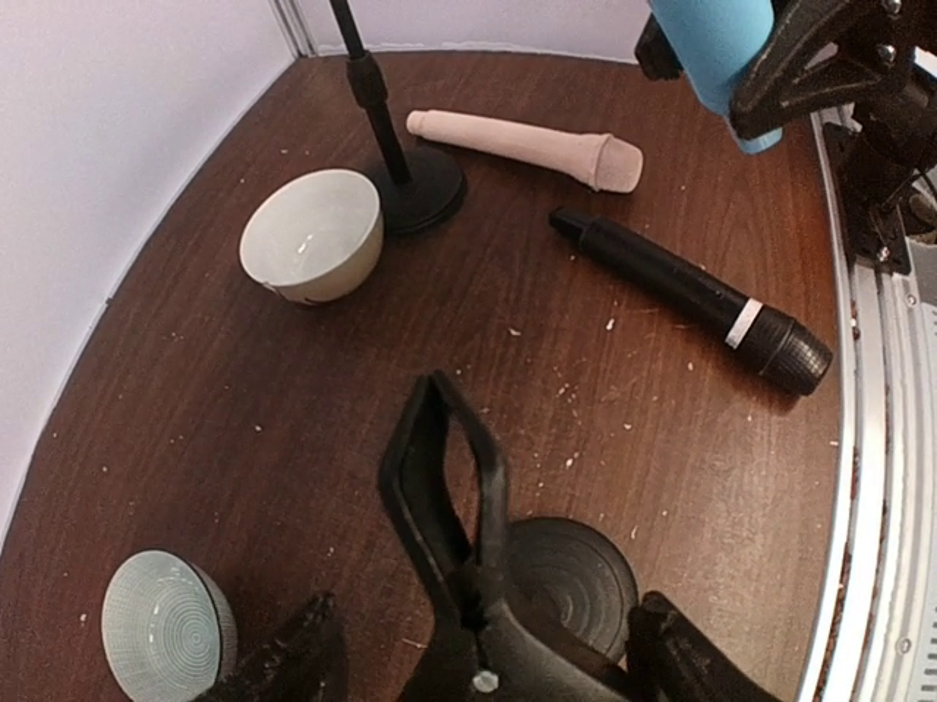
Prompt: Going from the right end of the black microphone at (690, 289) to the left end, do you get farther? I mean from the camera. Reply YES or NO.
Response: YES

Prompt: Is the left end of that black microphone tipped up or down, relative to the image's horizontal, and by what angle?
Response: 32 deg up.

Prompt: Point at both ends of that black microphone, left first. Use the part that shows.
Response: (552, 211) and (822, 378)

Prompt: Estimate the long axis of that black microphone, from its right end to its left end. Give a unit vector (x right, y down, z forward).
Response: (-0.68, -0.54, 0.50)

